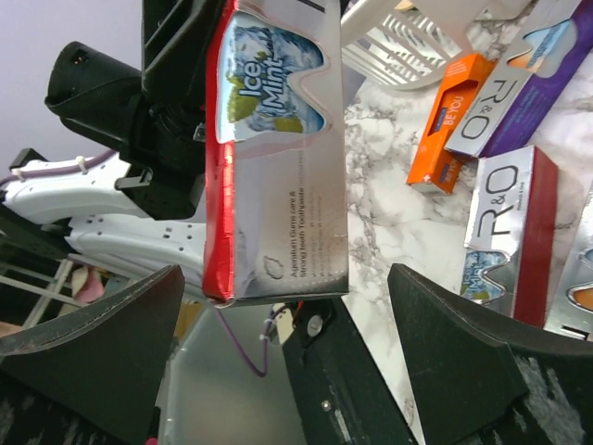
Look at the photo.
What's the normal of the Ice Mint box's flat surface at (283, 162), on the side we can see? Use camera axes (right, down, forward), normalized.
(0.38, -0.12, -0.92)

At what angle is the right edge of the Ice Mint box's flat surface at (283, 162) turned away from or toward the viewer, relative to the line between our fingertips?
23 deg away

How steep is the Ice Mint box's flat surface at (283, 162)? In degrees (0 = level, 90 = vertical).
83 deg

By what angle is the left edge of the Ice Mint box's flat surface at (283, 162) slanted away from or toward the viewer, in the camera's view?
21 deg toward

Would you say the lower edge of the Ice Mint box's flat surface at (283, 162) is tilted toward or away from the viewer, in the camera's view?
toward

